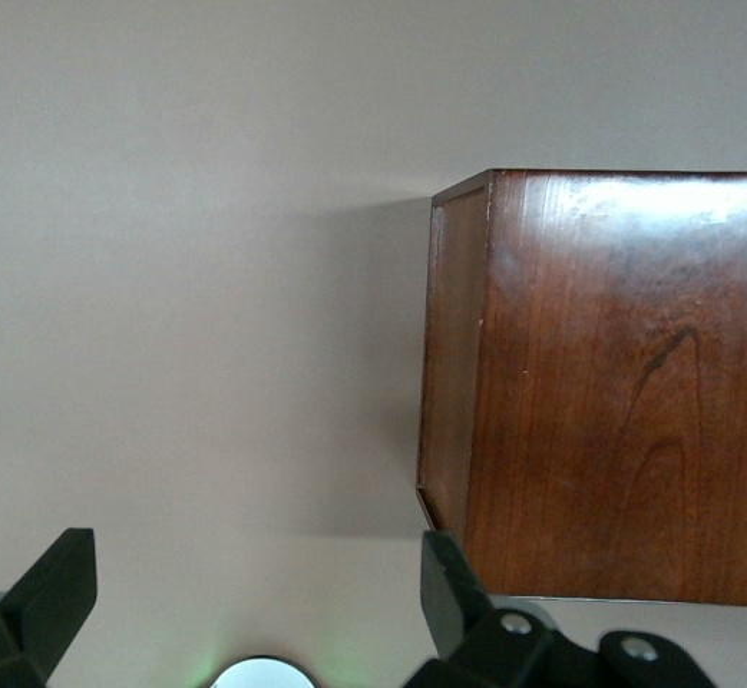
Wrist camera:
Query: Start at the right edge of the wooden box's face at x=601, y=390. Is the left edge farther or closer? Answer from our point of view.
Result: closer
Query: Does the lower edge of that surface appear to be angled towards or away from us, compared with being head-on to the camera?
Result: away
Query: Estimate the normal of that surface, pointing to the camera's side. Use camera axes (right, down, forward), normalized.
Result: (0.10, 0.15, -0.98)
